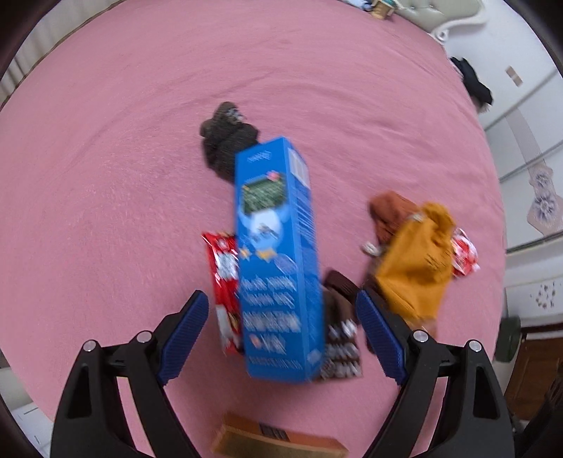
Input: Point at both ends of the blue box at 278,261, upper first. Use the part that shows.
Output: 268,138 and 289,382
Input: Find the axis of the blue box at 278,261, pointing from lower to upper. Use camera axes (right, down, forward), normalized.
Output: (-0.09, -0.96, 0.25)
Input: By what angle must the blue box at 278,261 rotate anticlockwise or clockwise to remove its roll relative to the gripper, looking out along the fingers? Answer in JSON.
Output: {"turn": "clockwise", "degrees": 6}
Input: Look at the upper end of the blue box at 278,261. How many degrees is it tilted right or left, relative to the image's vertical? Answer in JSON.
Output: {"direction": "left", "degrees": 5}
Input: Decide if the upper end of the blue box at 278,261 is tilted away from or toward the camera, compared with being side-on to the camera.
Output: Away
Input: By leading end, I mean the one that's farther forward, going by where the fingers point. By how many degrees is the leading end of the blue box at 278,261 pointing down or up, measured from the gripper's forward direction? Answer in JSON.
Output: {"direction": "up", "degrees": 62}
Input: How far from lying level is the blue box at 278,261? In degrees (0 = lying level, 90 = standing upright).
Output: 0°
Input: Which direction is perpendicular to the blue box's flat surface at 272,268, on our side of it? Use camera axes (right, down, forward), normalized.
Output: (-0.39, -0.20, -0.90)
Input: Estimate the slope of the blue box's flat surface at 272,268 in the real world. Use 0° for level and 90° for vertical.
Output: 34°
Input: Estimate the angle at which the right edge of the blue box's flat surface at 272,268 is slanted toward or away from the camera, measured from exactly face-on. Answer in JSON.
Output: {"direction": "toward", "degrees": 25}
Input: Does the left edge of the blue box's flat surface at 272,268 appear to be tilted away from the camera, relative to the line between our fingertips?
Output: Yes
